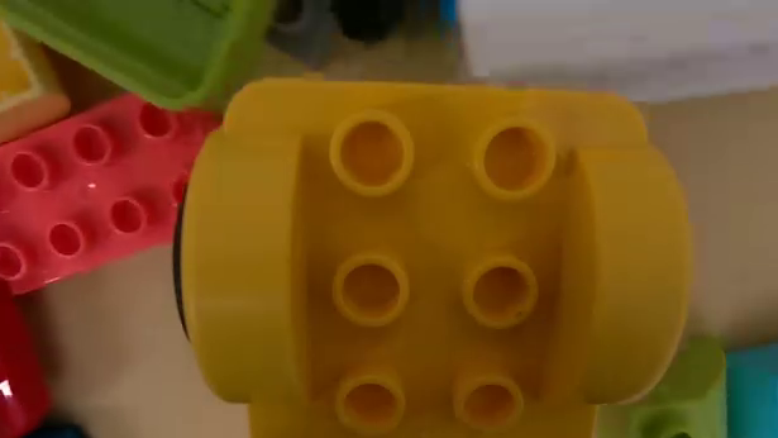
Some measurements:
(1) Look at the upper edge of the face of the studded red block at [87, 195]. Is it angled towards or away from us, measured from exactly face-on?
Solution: towards us
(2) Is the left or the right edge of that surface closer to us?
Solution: the right edge
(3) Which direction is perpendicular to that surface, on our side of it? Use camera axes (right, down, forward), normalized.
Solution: [-0.07, 0.13, -0.99]
